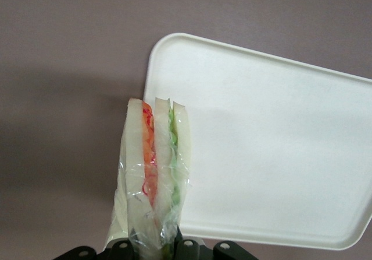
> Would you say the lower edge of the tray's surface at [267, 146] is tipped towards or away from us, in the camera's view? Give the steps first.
Normal (right, down, forward): (0.10, 0.26, -0.96)
Result: away from us
